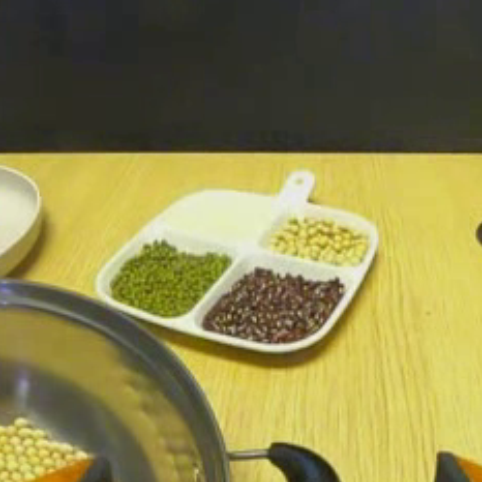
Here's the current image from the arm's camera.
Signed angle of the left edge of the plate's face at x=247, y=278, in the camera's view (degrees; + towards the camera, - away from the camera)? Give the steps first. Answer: Normal (right, down, forward): x=-0.09, y=-0.80, z=-0.59
Result: -8
